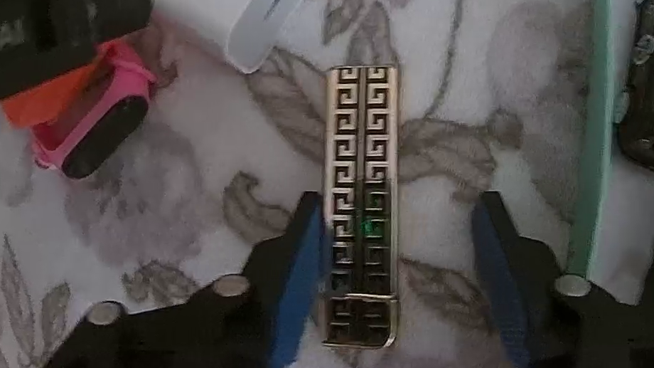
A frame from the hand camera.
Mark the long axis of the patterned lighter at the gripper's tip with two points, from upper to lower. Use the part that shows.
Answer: column 363, row 64 and column 363, row 349
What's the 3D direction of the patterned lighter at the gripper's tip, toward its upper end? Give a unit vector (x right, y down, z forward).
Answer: (0.02, -1.00, 0.09)
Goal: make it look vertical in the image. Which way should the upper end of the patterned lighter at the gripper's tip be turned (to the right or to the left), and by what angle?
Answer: 0 degrees
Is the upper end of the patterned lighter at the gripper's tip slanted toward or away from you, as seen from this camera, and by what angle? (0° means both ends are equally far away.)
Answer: 3 degrees away
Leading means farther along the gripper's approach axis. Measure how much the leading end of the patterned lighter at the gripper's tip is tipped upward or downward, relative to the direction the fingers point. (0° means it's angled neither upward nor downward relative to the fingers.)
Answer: 57 degrees up
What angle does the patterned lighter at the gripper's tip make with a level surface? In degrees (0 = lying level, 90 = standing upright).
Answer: 2 degrees
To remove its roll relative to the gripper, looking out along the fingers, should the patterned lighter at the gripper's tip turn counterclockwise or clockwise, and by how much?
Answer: Turn it 1 degree CW
